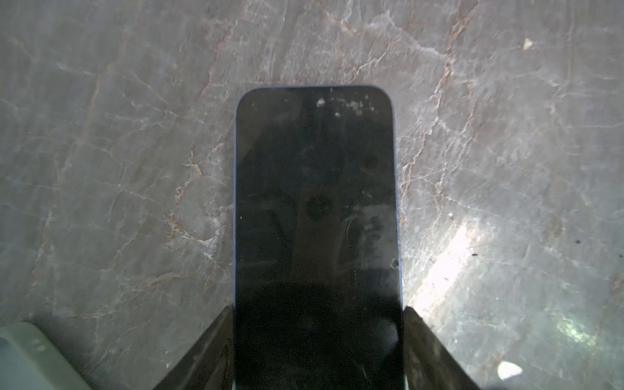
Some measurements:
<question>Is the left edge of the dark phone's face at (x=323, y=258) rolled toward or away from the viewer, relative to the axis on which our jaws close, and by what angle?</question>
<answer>0°</answer>
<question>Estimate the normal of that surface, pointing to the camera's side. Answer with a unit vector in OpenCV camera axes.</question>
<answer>[-0.02, -0.10, -0.99]</answer>
